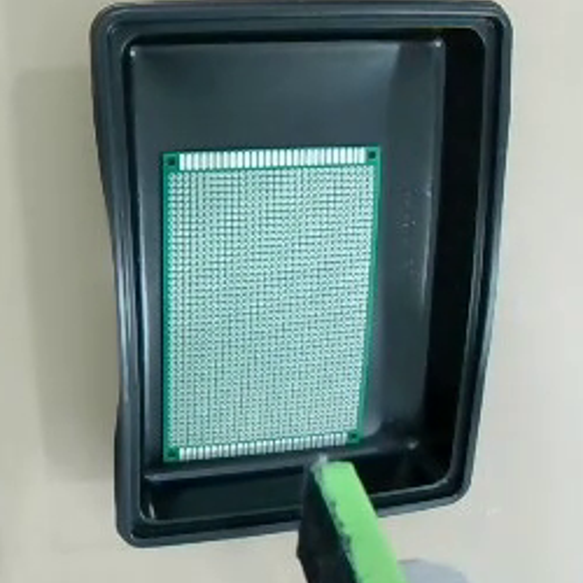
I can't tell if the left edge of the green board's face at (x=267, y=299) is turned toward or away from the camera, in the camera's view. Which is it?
toward the camera
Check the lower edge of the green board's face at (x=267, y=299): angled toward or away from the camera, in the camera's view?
away from the camera
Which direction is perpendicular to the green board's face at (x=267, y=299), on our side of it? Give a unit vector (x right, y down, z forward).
[0.35, 0.30, -0.89]
